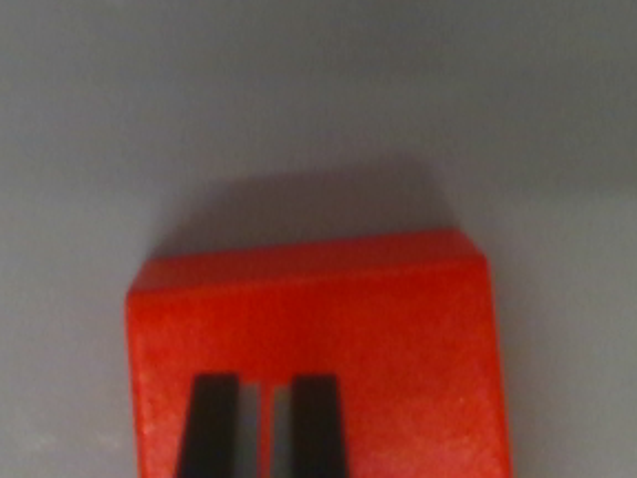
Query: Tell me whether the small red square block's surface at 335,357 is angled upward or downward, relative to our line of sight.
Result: down
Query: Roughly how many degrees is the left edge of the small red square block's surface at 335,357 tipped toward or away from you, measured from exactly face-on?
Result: toward by 6 degrees
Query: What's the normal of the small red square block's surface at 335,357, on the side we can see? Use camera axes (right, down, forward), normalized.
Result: (0.09, 0.15, -0.99)
